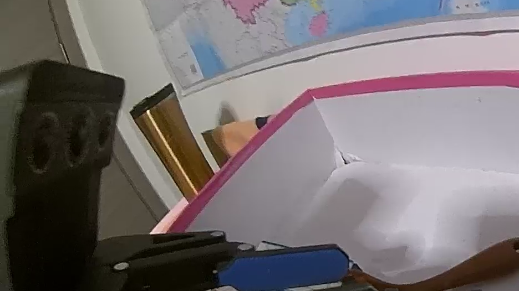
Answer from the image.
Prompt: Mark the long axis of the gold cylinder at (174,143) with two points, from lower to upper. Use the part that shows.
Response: (202,190) and (150,95)

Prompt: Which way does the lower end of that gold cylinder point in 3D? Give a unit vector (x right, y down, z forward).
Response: [0.42, 0.82, 0.38]

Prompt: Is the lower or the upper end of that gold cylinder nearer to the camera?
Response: the upper end

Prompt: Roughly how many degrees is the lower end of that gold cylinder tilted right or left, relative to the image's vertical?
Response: 29 degrees right

